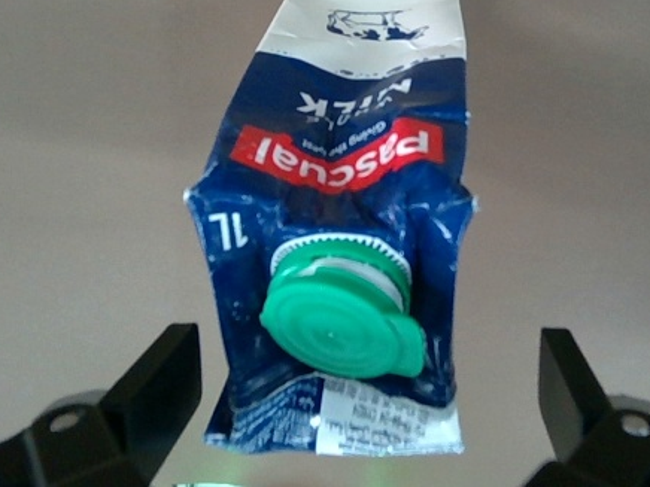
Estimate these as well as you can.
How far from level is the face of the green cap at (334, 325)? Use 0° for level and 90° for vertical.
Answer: 10 degrees
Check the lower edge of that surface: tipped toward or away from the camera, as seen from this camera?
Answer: away from the camera
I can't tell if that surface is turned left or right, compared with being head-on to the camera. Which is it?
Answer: left
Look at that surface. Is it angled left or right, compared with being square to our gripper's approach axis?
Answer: left
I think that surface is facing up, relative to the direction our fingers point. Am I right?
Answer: no
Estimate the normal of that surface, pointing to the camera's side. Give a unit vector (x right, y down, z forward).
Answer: x=-0.30, y=0.66, z=-0.69
